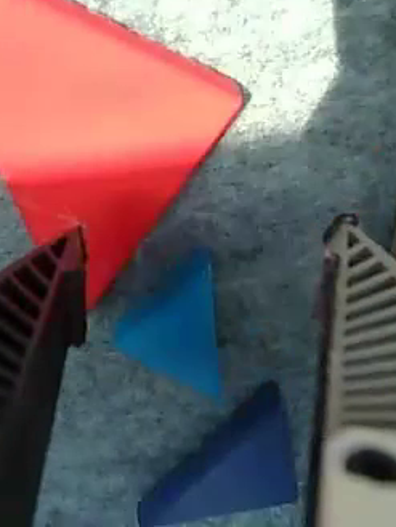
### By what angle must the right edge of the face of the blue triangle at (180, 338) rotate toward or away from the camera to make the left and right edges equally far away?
turn it toward the camera by 7°

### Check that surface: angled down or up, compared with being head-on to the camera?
down

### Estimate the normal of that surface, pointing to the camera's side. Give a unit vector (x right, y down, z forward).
(0.10, 0.69, -0.72)

